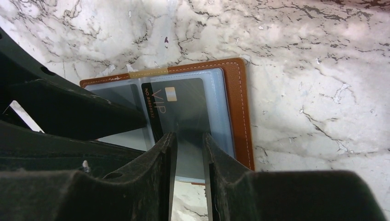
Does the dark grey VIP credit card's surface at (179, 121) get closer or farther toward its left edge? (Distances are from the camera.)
Farther.
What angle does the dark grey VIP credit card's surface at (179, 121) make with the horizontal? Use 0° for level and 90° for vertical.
3°.
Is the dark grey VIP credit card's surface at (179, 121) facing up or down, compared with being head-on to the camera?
Down.
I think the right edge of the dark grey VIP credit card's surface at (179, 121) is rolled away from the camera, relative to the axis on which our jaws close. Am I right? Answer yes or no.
No.
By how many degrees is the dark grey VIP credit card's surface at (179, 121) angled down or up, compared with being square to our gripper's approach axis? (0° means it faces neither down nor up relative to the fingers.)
29° up.
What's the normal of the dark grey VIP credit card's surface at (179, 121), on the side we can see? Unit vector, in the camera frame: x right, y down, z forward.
[-0.39, 0.33, -0.86]
